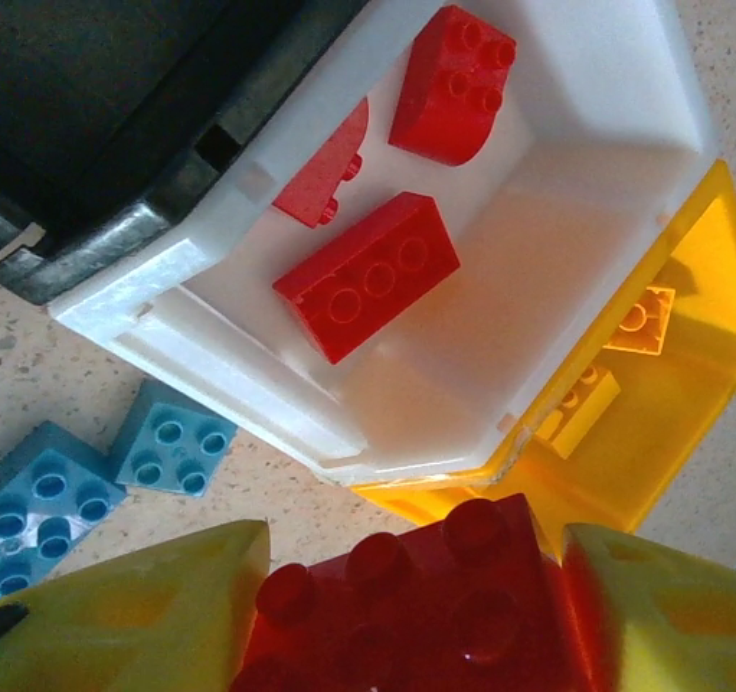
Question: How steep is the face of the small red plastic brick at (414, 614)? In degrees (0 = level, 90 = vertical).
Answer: 87 deg

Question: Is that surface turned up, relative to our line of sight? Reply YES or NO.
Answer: YES

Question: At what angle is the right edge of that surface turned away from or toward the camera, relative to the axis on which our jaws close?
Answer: 13 deg toward the camera

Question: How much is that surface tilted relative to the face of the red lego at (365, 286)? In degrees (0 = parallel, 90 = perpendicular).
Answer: 81 deg

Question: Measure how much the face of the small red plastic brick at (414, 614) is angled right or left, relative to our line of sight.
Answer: 14 deg left

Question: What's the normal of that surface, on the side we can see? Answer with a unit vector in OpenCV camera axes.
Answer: (-0.27, -0.78, -0.56)

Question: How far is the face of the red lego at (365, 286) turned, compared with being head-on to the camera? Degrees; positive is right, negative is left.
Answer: 25

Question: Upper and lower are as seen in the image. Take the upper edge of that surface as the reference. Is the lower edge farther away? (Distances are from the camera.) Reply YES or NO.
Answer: YES

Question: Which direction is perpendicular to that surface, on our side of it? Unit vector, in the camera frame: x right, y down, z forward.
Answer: (0.42, 0.27, -0.87)

